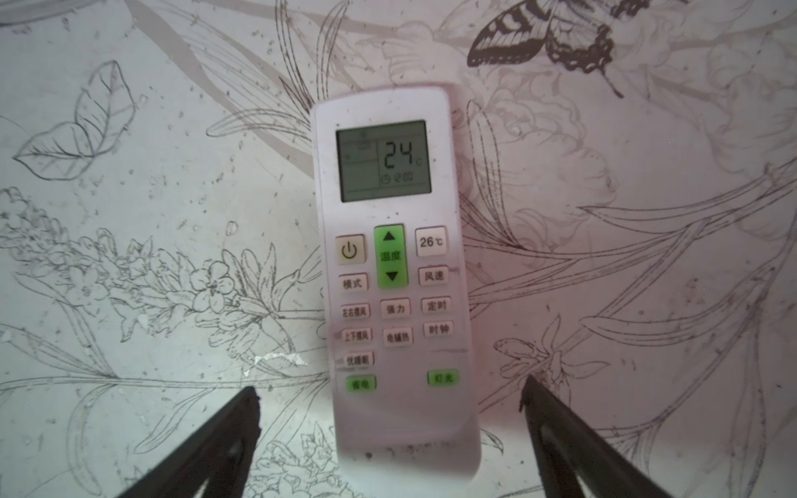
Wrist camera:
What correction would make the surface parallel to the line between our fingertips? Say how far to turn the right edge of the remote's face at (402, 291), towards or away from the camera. turn it 4 degrees away from the camera
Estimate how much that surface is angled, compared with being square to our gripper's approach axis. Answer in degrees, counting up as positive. 27
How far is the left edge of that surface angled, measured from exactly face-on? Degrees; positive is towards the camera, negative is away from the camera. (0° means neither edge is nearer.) -1
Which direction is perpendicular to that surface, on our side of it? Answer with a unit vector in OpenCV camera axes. x=-0.04, y=0.02, z=-1.00
